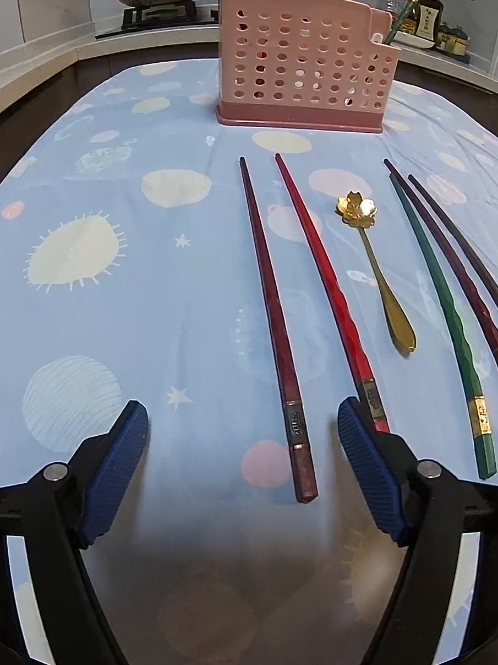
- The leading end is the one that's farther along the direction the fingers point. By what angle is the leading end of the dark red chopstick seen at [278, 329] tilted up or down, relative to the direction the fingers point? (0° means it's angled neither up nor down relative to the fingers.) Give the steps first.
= Ends: upper [241, 157]; lower [308, 502]
Axis, lower to upper (right, down, forward): x=-0.11, y=-0.83, z=0.54
Fingers: x=-0.03, y=-0.32, z=0.95
Result: 38 deg up
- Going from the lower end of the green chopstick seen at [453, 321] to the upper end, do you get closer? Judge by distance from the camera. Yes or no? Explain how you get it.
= Ends: upper [390, 173]; lower [488, 478]
Axis, lower to upper (right, down, forward): x=0.07, y=-0.82, z=0.57
Result: No
